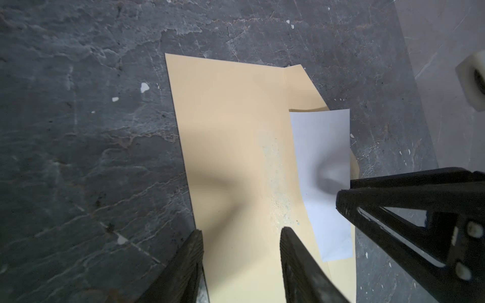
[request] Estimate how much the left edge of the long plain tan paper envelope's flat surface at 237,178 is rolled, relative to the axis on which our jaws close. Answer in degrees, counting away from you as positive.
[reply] -30
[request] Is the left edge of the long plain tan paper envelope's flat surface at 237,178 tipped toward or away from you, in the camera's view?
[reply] Toward.
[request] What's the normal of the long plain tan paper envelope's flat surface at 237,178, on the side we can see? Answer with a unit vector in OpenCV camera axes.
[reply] (0.51, -0.14, -0.85)
